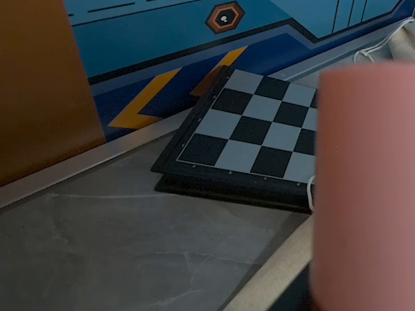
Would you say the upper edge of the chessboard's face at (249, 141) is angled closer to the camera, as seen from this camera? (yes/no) No.
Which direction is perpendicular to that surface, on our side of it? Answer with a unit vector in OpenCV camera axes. [-0.07, -0.57, -0.82]
